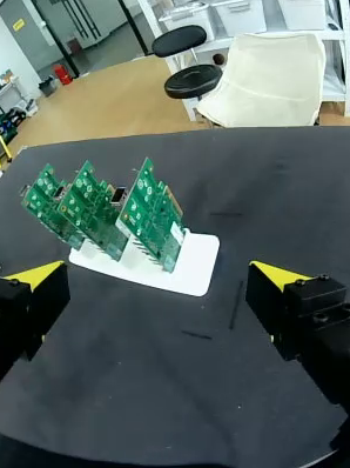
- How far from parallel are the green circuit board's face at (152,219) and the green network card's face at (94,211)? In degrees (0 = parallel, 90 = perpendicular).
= 2 degrees
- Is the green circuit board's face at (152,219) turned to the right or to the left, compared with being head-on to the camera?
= To the right
